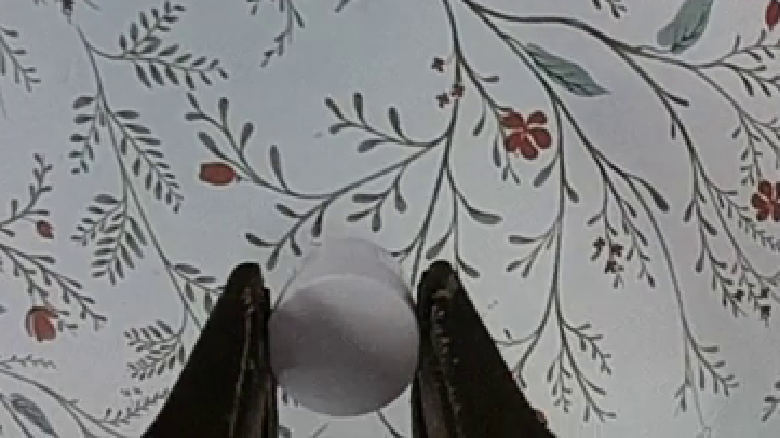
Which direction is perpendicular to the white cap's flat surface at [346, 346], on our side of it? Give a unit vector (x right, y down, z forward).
x=0.03, y=0.35, z=-0.94
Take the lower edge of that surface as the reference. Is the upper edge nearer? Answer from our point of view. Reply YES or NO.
YES
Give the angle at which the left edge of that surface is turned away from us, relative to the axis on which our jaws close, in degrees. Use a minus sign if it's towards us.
2
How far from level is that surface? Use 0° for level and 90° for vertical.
12 deg
